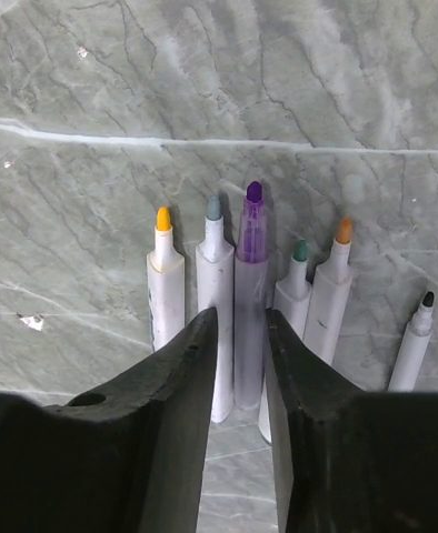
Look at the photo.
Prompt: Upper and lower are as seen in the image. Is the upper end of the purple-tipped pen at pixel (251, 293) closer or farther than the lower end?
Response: Closer

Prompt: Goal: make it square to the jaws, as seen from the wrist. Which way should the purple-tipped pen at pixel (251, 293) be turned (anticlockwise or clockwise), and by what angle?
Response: Turn it 2° anticlockwise

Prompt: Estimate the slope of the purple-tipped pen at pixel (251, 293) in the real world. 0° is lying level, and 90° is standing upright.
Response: 1°

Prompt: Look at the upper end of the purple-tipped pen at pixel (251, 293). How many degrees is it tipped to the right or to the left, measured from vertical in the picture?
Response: 2° right

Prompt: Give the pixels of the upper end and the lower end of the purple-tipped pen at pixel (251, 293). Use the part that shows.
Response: (256, 181) and (247, 409)

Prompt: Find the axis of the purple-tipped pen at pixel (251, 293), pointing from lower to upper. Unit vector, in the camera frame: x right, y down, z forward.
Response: [-0.01, -0.80, -0.60]

